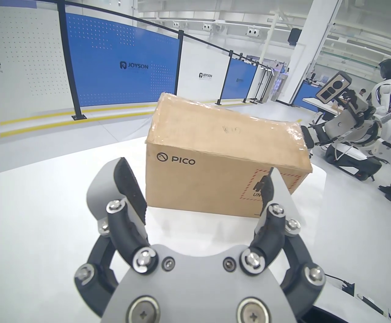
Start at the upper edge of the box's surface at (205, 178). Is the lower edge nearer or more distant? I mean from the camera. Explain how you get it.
Normal (right, down, forward): (-0.02, 0.64, -0.77)
Result: more distant
